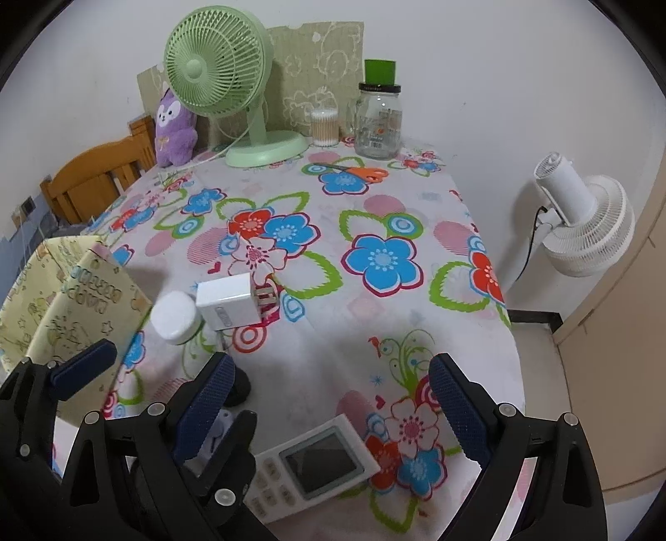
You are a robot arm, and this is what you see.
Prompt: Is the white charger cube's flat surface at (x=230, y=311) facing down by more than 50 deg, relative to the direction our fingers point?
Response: nope

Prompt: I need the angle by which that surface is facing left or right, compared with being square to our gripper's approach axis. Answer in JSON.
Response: {"direction": "right", "degrees": 15}

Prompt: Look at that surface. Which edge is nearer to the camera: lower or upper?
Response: upper

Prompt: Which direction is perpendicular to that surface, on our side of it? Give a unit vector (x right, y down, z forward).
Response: [0.23, 0.69, -0.68]

